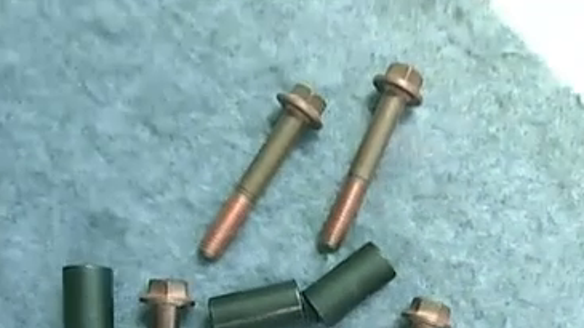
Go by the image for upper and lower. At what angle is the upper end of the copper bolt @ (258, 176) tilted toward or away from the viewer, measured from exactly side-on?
7 degrees away
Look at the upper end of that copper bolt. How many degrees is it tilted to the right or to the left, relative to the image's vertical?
33 degrees right
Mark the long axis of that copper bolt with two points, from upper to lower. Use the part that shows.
(313, 90) and (204, 257)
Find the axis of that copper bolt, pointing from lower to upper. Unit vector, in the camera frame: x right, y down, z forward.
x=0.56, y=-0.81, z=0.15
